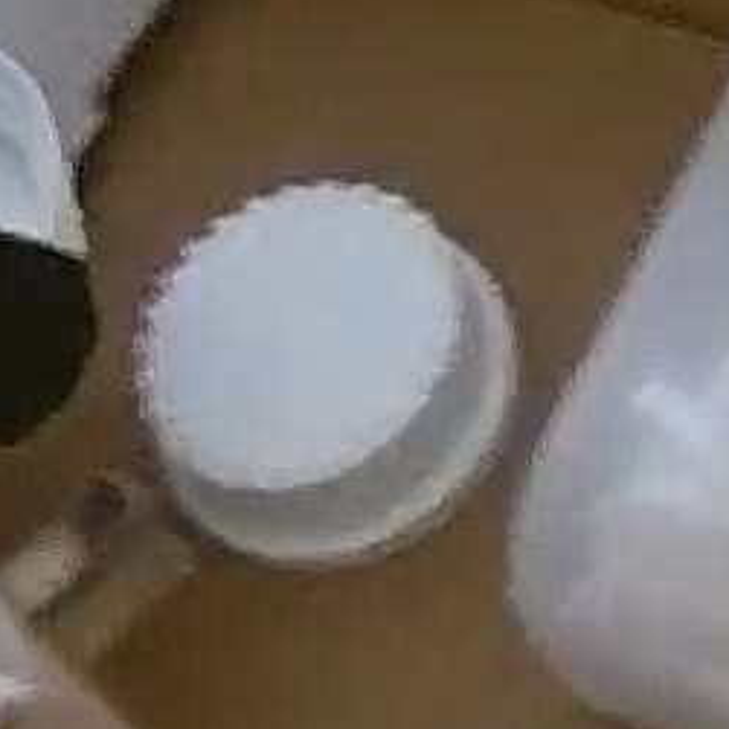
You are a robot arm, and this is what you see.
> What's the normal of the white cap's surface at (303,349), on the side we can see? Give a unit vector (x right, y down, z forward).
[-0.32, -0.45, -0.83]
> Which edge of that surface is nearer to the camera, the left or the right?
Right
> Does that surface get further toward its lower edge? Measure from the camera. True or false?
False
